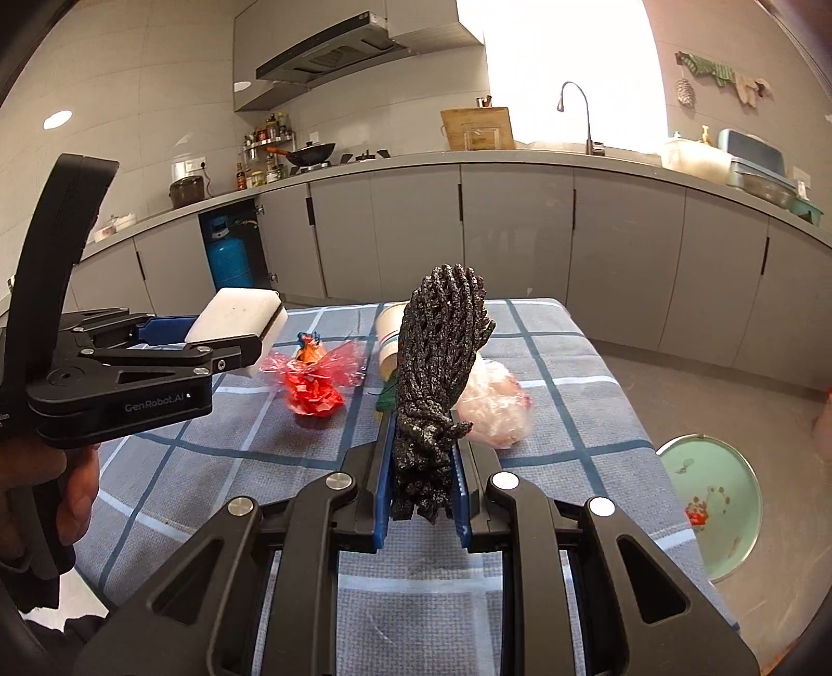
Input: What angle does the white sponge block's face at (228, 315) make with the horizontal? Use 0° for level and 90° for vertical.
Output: 23 deg
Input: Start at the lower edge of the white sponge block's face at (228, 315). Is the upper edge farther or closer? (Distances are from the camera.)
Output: farther
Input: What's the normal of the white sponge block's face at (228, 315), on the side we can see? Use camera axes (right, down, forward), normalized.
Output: [-0.06, -0.62, -0.78]
